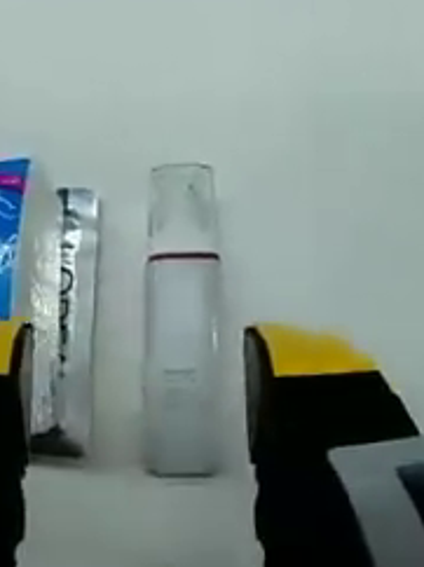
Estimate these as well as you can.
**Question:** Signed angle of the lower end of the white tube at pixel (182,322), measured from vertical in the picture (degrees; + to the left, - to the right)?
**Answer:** 2

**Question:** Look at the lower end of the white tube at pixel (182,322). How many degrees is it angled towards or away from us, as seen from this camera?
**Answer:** 6 deg towards

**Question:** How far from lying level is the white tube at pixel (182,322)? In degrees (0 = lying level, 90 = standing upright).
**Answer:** 6 deg

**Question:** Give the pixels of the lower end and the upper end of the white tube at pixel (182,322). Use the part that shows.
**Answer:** (174,477) and (185,164)

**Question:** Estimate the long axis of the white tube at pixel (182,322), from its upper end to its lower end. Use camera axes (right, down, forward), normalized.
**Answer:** x=0.00, y=0.99, z=-0.17

